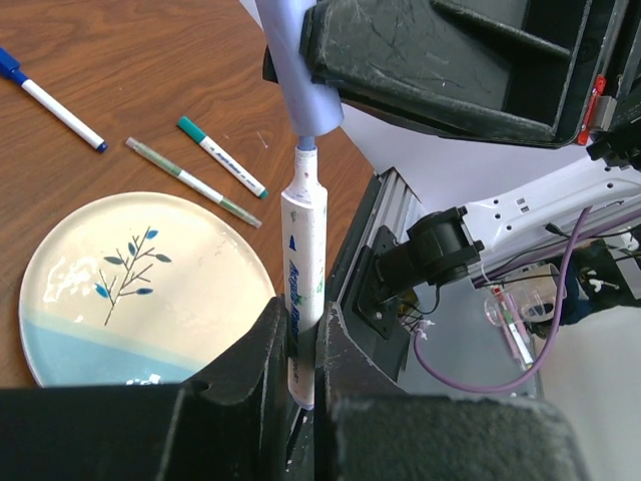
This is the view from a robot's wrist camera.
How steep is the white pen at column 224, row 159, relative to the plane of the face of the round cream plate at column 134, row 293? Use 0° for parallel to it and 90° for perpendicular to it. 0°
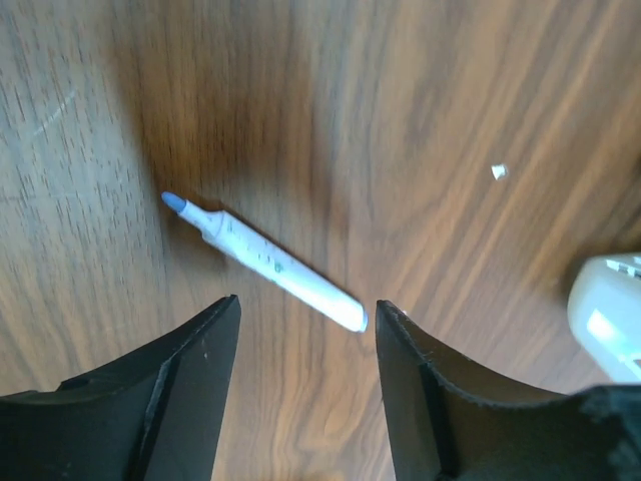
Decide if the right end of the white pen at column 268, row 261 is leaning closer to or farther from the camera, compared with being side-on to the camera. farther
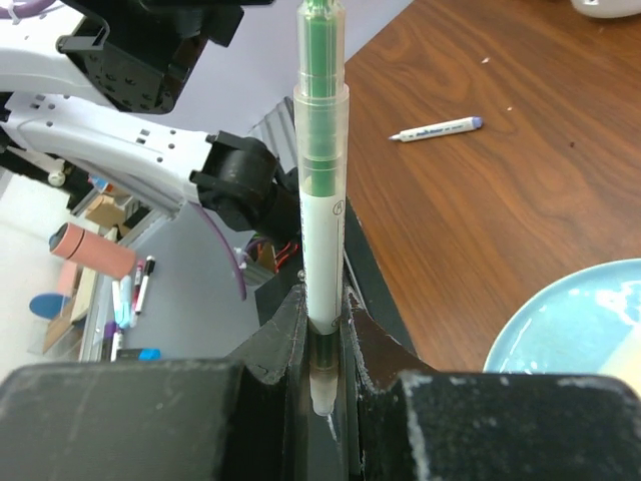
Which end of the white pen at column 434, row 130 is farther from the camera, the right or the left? left
